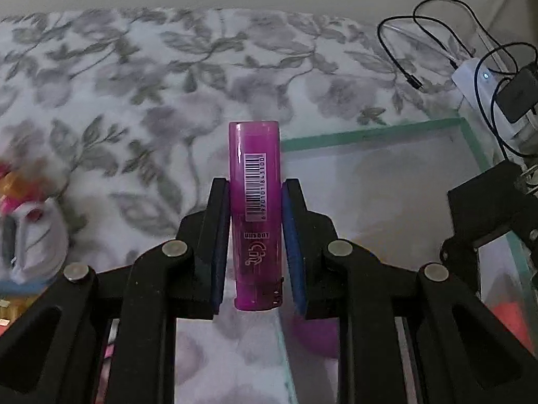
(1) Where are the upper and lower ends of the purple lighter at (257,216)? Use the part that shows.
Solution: (253,121) and (261,310)
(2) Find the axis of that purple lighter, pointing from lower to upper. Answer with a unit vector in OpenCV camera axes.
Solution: x=-0.04, y=-0.98, z=-0.20
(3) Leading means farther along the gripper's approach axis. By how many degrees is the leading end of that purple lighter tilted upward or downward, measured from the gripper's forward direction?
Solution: Up by 69 degrees
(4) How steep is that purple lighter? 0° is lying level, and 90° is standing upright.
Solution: 31 degrees
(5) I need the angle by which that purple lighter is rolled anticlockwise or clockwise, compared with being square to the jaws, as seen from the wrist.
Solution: Anticlockwise by 3 degrees
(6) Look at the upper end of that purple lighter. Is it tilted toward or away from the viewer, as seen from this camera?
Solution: Toward
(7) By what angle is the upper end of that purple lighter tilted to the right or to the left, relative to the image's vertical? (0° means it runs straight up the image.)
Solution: Left by 2 degrees
